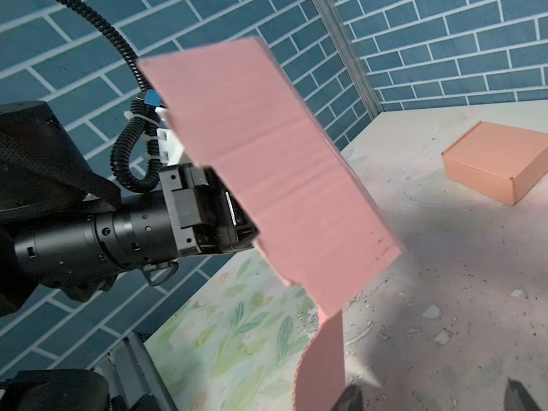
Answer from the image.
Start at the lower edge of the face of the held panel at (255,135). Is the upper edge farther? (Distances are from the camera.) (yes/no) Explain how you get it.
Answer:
Normal (right, down, forward): [0.13, -0.27, -0.96]
Result: Yes.
